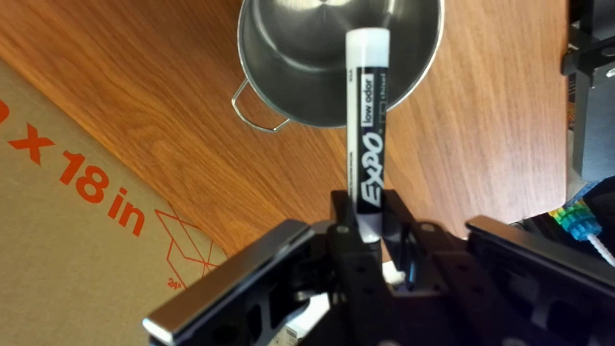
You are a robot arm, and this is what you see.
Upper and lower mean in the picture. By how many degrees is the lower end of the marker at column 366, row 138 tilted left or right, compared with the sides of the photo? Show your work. Ends: lower column 366, row 242; upper column 367, row 27
Result: 0 deg
